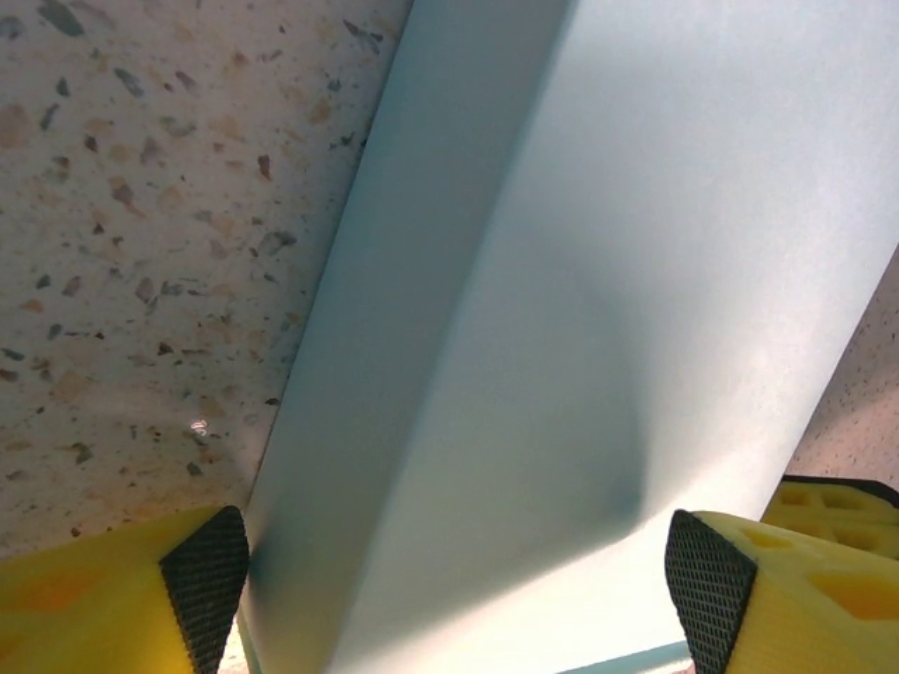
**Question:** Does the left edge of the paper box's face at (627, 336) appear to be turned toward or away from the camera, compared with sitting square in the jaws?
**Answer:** toward the camera

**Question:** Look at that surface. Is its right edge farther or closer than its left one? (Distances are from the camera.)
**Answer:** farther

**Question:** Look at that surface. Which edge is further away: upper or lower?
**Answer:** the lower edge

